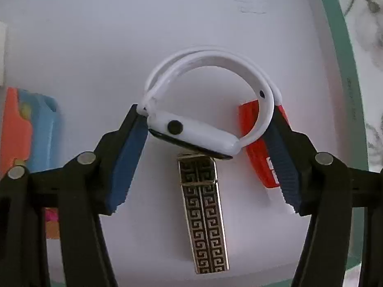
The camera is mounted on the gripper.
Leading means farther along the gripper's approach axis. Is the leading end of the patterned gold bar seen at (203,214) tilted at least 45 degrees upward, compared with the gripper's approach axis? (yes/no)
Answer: Yes.
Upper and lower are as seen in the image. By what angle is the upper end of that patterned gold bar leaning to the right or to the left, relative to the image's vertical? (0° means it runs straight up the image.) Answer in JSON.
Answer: {"direction": "left", "degrees": 8}
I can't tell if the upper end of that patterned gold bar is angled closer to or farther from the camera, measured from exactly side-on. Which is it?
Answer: Closer.
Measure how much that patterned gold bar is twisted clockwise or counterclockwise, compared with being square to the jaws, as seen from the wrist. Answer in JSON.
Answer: {"direction": "CCW", "degrees": 8}
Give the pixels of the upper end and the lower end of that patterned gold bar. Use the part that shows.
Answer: (195,153) and (212,273)
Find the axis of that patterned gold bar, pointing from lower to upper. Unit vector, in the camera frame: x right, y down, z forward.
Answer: x=-0.12, y=-0.98, z=-0.13
